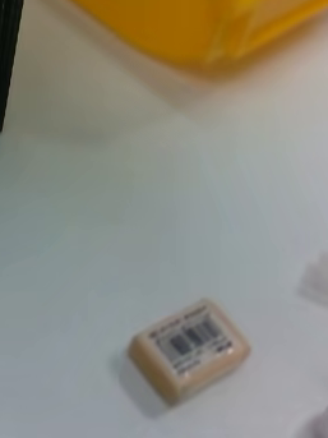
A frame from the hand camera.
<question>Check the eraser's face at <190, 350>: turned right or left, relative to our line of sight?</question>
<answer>right</answer>
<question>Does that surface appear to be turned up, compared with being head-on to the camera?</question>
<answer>yes</answer>
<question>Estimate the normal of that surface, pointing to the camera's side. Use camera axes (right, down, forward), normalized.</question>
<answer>(0.28, -0.58, -0.77)</answer>
